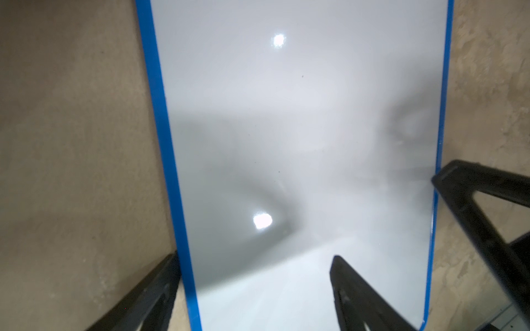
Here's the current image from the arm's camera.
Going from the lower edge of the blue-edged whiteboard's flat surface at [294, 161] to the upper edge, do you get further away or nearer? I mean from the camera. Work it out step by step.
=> Normal (right, down, forward): x=0.38, y=0.20, z=-0.91
Result: Nearer
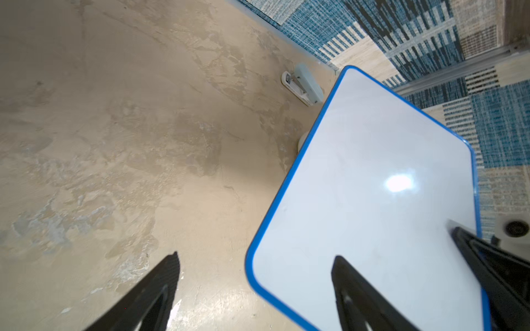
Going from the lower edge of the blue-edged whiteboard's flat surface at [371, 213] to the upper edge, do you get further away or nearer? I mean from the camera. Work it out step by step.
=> Normal (right, down, forward): x=0.32, y=-0.27, z=-0.91
Result: Further away
